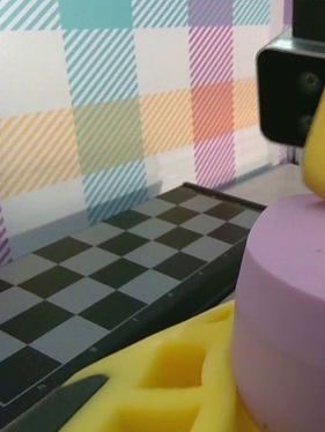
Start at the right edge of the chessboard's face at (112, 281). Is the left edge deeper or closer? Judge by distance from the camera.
deeper
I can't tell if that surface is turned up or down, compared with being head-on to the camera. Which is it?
up
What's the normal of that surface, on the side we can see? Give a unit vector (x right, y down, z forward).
x=-0.07, y=-0.89, z=-0.46
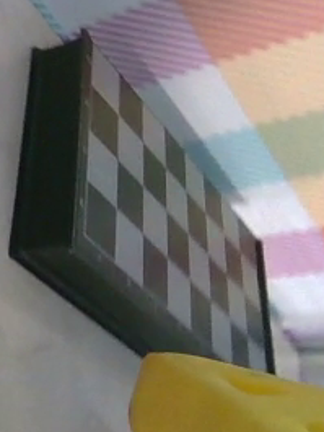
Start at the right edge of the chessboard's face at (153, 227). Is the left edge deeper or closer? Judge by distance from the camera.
closer
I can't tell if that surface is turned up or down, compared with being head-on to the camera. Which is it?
up
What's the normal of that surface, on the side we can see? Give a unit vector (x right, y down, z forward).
x=0.92, y=-0.18, z=-0.34
